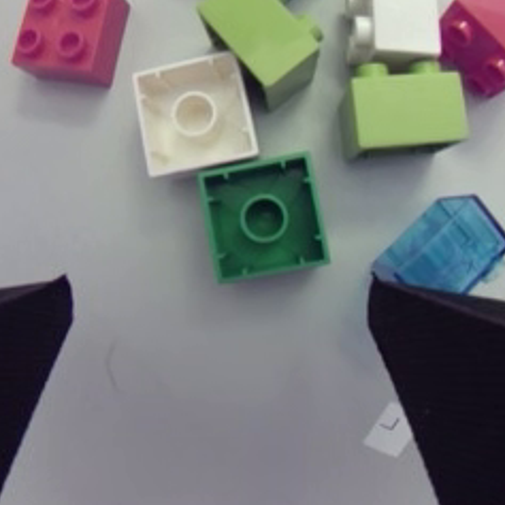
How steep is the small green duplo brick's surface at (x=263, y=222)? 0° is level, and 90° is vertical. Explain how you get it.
Normal (right, down, forward): [-0.06, 0.07, -1.00]
Up: [-0.06, 0.08, -0.99]
Result: 1°
